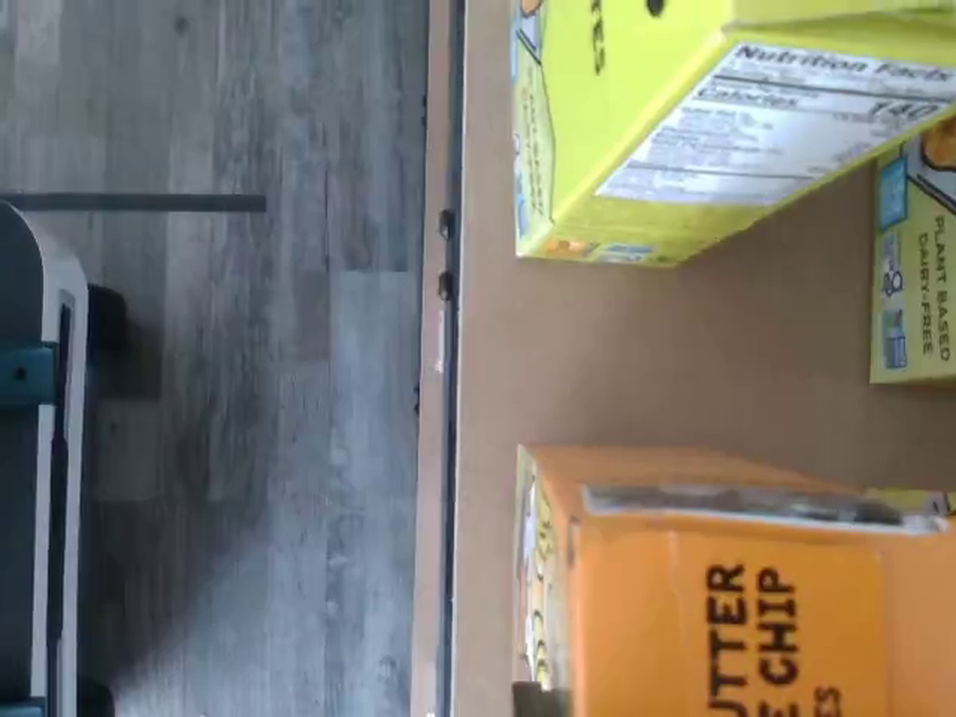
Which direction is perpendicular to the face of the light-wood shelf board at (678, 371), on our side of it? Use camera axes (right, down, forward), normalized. (0.07, -0.11, -0.99)
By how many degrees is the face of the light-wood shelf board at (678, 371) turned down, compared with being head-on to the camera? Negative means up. -6
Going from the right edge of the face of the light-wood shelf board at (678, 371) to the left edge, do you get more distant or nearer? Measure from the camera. Nearer
